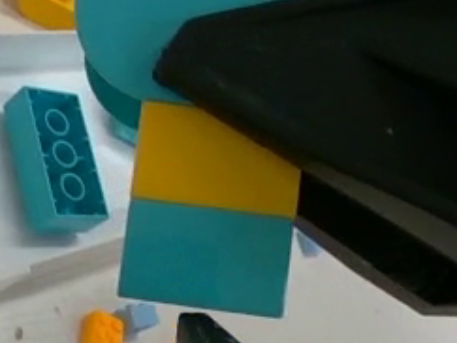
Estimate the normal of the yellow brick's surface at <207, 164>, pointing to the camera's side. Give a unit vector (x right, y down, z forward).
(0.09, -0.08, -0.99)
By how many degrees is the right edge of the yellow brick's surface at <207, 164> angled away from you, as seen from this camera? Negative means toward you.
3
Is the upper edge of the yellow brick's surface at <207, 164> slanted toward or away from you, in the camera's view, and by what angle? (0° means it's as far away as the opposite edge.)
away from me by 5°
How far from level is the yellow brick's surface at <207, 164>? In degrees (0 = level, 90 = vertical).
49°
